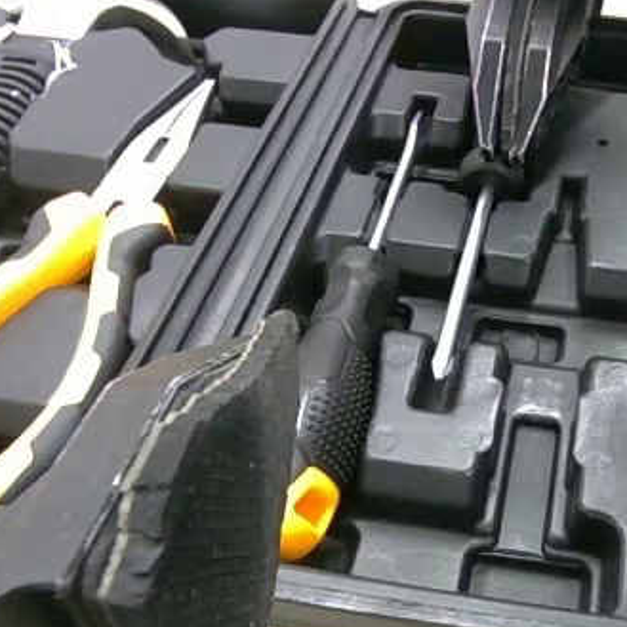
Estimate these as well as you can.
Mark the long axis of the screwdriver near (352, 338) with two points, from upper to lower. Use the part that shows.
(410, 110) and (297, 563)
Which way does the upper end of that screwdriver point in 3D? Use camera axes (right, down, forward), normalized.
[0.22, -0.72, 0.65]
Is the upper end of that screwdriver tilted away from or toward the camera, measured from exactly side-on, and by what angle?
44 deg away.
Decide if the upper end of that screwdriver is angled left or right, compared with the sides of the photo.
Right.
